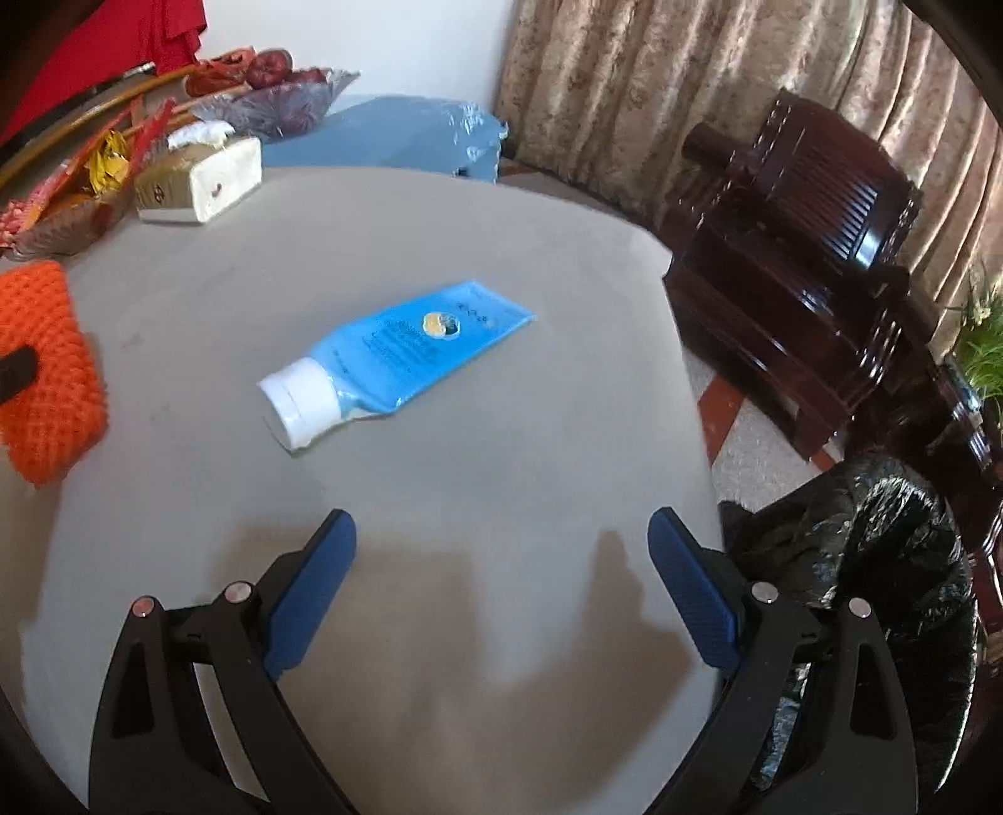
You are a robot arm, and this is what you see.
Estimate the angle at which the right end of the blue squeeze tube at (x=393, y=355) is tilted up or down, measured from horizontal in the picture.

27° up

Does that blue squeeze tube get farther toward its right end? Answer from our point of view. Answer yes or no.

yes

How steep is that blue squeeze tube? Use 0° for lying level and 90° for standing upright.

6°

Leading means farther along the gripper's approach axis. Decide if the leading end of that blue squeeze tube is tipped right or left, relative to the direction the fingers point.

right

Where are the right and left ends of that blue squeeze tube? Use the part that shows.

(x=524, y=294) and (x=267, y=424)

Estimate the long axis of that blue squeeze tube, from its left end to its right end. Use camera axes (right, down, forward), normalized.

[0.64, -0.46, 0.61]

